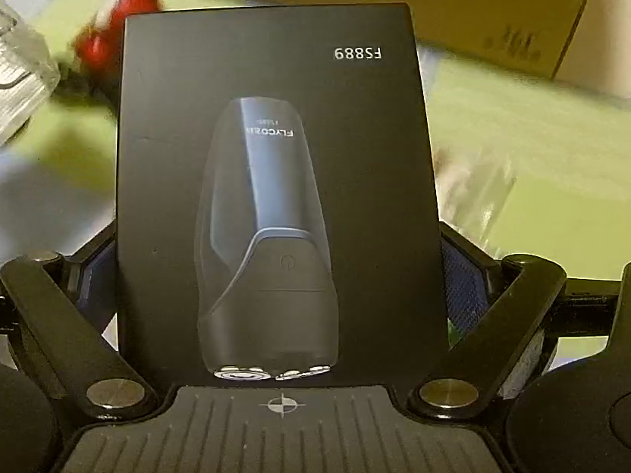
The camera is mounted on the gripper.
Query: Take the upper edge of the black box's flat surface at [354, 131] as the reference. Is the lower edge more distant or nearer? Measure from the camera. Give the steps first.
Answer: Normal (right, down, forward): (0.08, -0.10, -0.99)
Result: nearer
